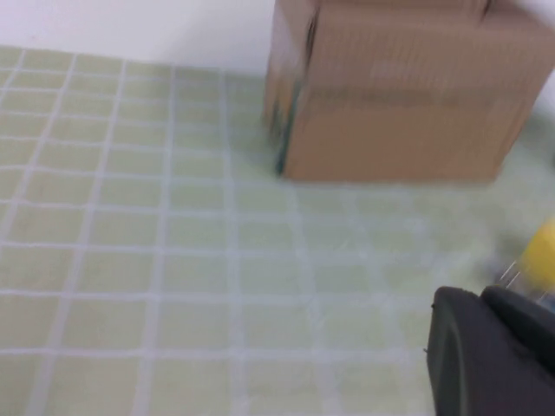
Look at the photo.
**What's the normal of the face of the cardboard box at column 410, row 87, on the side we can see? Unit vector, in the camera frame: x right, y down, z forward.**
(0.21, 0.63, -0.75)

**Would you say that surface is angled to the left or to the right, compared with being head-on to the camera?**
right

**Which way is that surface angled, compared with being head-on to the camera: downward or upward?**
down

